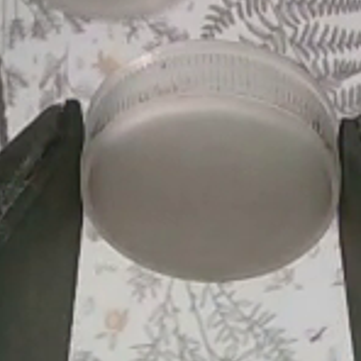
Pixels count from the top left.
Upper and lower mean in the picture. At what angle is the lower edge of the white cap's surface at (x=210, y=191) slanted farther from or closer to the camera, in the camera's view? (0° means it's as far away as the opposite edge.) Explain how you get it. Normal (right, down, forward): (-0.07, 0.62, -0.78)
Result: 39° farther
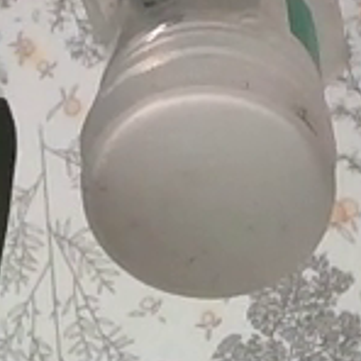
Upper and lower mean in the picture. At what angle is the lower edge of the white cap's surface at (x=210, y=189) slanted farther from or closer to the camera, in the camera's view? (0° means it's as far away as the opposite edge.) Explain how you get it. Normal (right, down, forward): (0.02, 0.52, -0.85)
Result: 32° farther
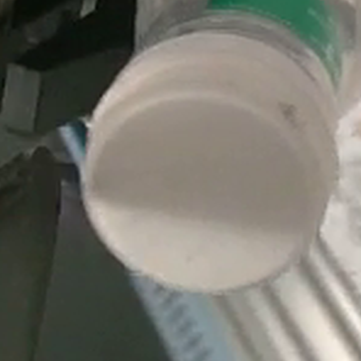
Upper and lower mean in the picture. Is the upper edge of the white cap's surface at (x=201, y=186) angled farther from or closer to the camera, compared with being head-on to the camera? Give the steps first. Normal (right, down, forward): (-0.16, 0.44, -0.88)
Result: closer
